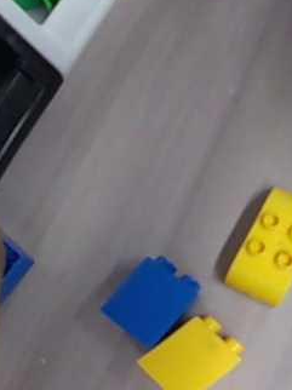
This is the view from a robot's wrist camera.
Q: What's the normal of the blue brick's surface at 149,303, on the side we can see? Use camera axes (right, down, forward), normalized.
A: x=-0.15, y=-0.26, z=-0.95
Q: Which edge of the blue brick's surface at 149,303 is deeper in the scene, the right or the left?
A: left
